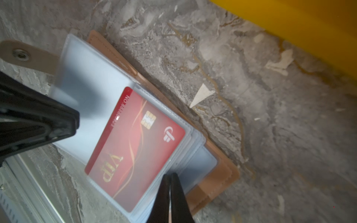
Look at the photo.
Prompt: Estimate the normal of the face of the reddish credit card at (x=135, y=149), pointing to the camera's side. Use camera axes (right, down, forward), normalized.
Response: [-0.17, 0.14, -0.98]

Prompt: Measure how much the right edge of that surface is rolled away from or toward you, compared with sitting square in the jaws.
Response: Toward by 13 deg.

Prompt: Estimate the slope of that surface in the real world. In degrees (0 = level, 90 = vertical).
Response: 7 deg.

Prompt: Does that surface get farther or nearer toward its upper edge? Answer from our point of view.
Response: Nearer.

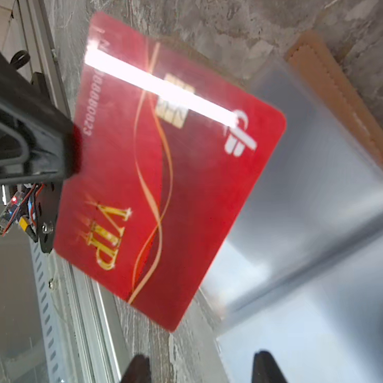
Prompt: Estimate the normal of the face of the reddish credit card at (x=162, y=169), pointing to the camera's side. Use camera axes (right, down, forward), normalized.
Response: [-0.30, 0.42, -0.86]

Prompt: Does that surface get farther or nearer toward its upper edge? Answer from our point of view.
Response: Nearer.

